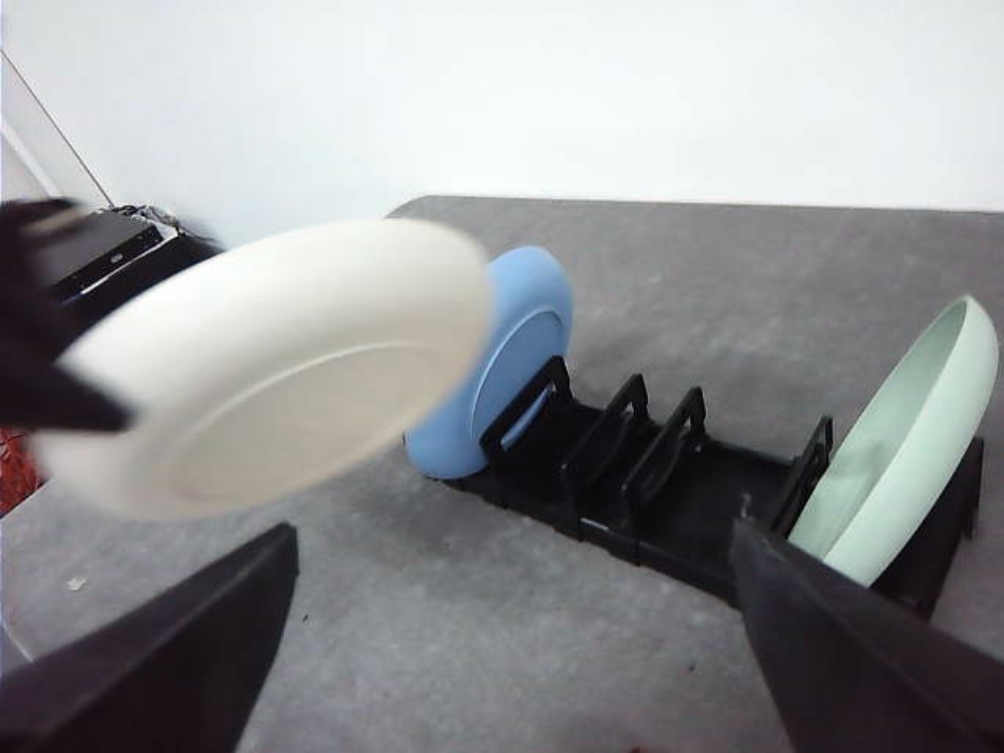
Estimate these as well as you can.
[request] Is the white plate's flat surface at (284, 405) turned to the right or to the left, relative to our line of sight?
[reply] right
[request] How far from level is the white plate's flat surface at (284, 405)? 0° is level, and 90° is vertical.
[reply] 62 degrees
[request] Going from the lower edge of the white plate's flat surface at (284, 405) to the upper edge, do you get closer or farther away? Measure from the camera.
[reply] closer
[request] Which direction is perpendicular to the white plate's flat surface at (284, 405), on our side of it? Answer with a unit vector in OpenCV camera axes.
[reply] x=0.57, y=0.70, z=-0.43
